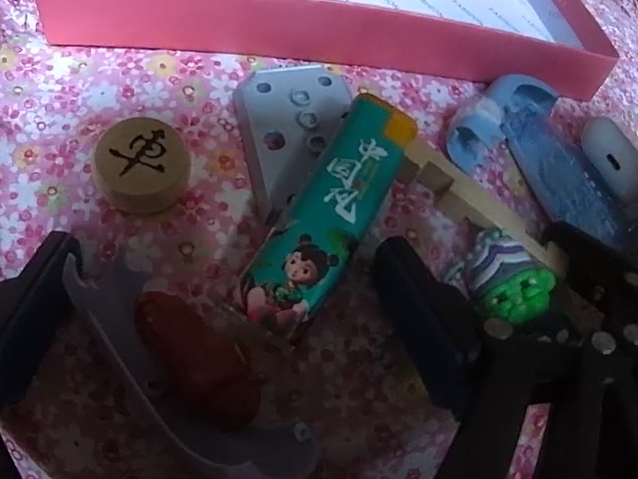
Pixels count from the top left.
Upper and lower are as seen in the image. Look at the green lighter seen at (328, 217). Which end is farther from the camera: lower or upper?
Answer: the upper end
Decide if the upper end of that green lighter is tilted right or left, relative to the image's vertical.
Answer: right
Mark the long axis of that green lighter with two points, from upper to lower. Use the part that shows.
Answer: (389, 104) and (259, 326)
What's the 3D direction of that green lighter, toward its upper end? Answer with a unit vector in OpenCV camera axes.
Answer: (0.49, -0.82, 0.29)
